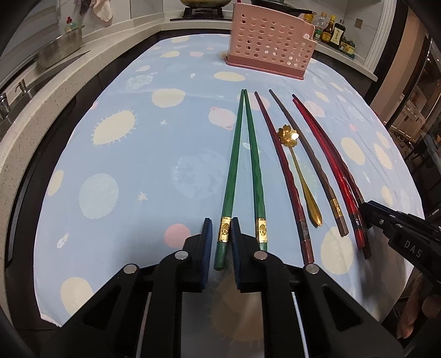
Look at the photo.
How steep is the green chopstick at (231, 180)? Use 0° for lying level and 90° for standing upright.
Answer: 0 degrees
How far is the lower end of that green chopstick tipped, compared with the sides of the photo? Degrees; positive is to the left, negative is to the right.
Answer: 8
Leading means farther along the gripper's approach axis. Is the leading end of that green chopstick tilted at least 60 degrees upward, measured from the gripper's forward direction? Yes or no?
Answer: no
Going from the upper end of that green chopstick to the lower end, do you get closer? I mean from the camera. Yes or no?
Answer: yes
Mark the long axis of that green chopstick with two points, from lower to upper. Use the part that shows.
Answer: (218, 270) and (242, 89)
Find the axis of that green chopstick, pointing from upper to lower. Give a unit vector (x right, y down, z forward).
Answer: [-0.15, 0.84, -0.53]
